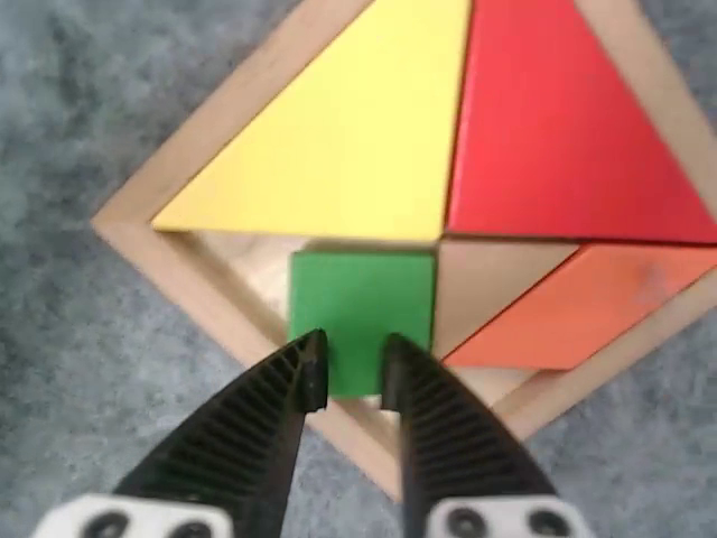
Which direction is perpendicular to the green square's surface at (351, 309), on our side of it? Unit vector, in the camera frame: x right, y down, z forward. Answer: x=-0.02, y=0.14, z=-0.99
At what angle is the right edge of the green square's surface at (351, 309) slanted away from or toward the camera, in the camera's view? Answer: toward by 2°
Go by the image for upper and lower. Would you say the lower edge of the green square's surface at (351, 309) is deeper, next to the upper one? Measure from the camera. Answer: yep
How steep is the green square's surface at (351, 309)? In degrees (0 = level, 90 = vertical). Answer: 12°
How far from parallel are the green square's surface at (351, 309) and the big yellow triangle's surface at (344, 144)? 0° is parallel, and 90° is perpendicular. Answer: 11°
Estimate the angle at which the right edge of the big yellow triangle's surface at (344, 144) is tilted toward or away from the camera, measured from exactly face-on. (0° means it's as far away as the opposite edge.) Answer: toward by 1°
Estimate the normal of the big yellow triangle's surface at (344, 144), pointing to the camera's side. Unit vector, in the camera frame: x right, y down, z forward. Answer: x=0.00, y=0.32, z=-0.95
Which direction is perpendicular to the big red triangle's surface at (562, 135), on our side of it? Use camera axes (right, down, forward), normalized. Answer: x=0.04, y=0.32, z=-0.95
